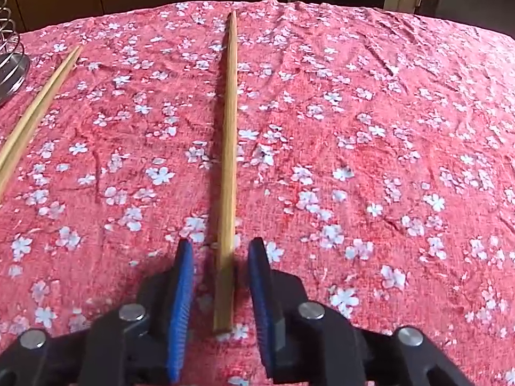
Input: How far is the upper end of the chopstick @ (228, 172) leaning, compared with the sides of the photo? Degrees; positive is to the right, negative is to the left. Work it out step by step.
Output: Ends: upper (233, 11); lower (222, 333)
Result: 2
